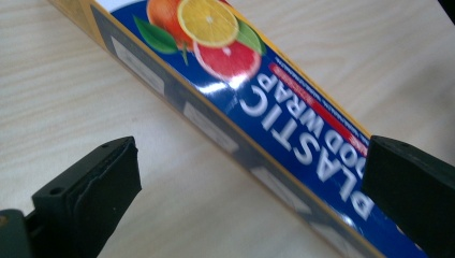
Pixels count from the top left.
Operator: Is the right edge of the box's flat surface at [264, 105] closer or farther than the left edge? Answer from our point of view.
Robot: farther
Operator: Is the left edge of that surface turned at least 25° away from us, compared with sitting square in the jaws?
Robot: nope
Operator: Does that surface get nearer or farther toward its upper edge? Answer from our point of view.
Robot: farther
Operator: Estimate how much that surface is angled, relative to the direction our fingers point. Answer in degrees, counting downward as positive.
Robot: -31
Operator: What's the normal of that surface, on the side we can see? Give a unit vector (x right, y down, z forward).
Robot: [0.24, -0.23, -0.94]
